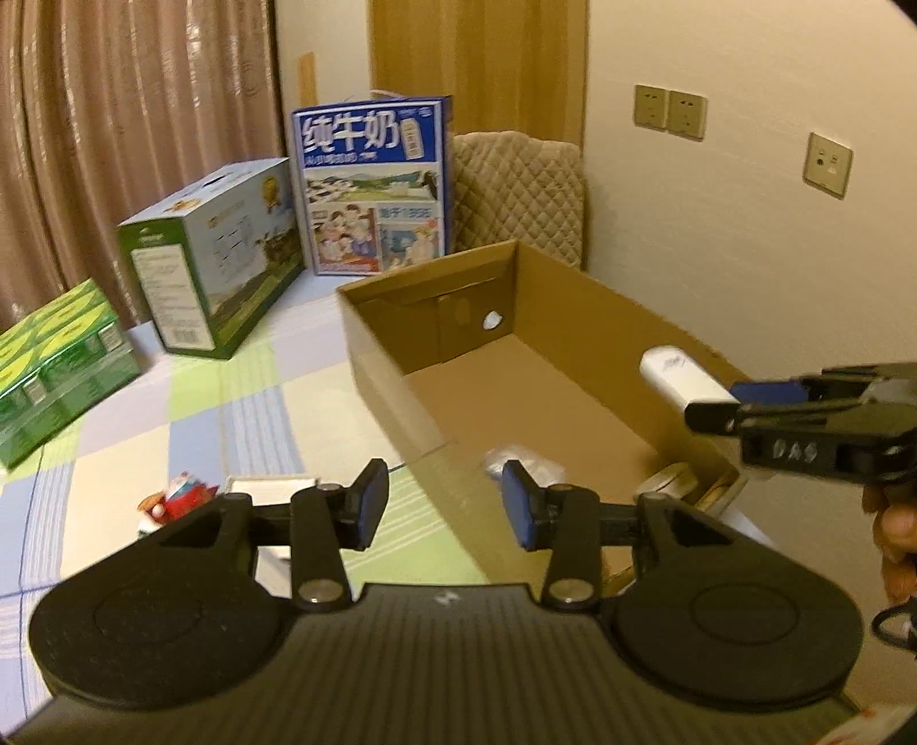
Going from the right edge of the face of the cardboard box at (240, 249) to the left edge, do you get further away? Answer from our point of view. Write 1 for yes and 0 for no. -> 0
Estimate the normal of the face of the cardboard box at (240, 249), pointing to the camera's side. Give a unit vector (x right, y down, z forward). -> (0.99, 0.07, -0.10)
